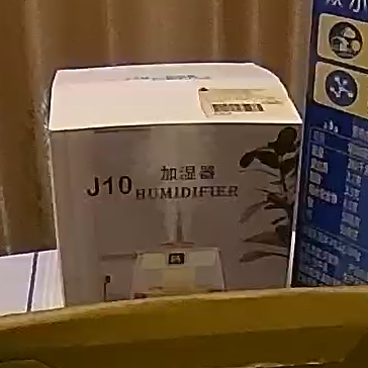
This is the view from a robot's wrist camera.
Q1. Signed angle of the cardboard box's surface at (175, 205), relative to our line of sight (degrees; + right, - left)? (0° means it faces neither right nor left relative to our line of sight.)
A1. 6

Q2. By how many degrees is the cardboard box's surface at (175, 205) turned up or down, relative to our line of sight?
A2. 24° down

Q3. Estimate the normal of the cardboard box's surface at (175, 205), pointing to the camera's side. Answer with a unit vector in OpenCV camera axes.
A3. (0.11, 0.38, -0.92)

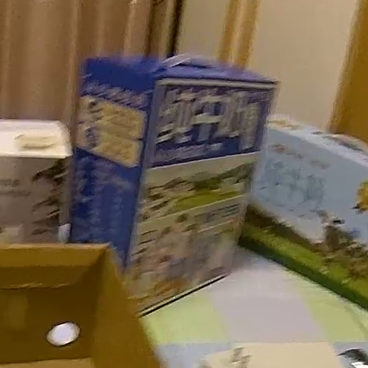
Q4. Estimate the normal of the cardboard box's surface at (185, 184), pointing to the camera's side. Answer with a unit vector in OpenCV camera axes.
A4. (0.77, 0.35, -0.53)

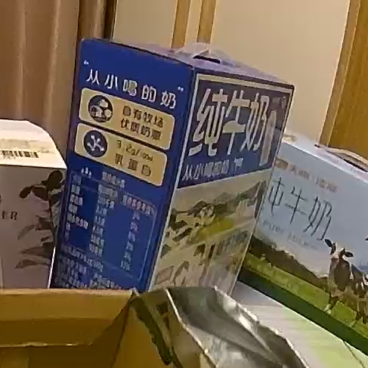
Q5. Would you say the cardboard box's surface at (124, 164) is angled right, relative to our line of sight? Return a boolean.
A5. false

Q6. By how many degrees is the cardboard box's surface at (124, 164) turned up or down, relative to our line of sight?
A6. 9° down

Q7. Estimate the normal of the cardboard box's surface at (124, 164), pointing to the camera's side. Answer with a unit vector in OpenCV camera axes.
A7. (-0.44, 0.14, -0.89)

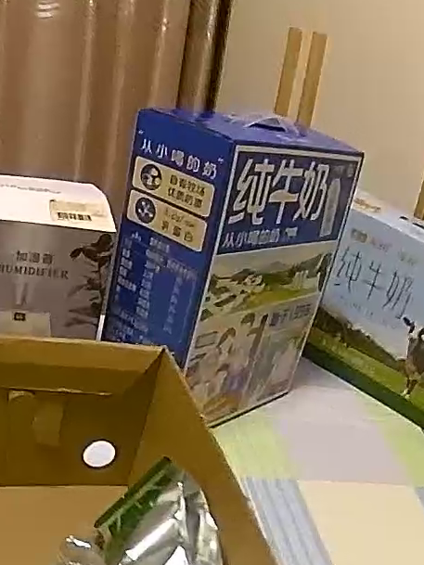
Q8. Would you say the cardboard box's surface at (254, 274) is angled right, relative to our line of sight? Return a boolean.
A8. true

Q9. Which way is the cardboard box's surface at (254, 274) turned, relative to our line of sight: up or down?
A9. down

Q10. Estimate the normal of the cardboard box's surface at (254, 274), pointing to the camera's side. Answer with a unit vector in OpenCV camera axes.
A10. (0.76, 0.40, -0.52)

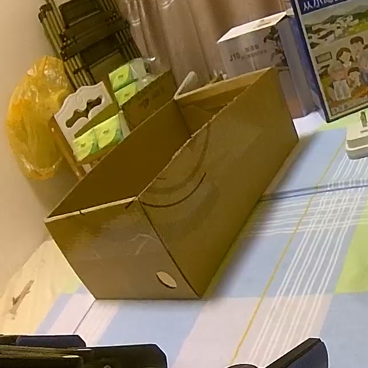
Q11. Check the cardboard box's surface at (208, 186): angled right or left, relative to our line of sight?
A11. right

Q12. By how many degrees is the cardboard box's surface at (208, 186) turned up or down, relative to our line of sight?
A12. 10° up

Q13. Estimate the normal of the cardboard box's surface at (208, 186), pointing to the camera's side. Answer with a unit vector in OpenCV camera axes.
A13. (0.73, -0.12, -0.67)

